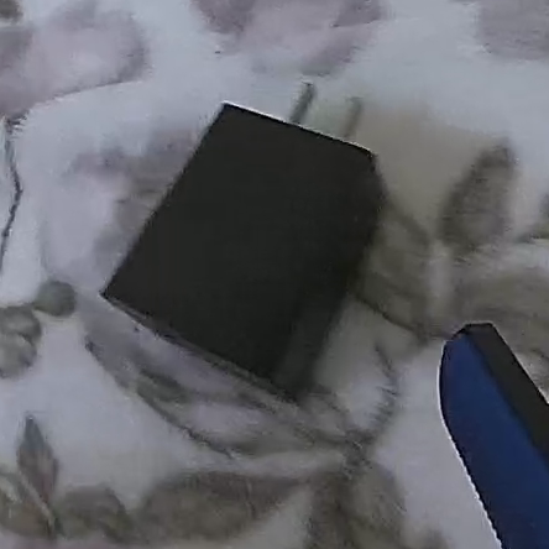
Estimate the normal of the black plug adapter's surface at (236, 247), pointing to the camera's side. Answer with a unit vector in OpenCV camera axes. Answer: [-0.22, -0.36, -0.91]
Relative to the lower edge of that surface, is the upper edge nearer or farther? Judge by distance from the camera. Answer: farther
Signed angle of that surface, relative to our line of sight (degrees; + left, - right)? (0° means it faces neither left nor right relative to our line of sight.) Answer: 17
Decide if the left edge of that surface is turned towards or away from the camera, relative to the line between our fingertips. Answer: away
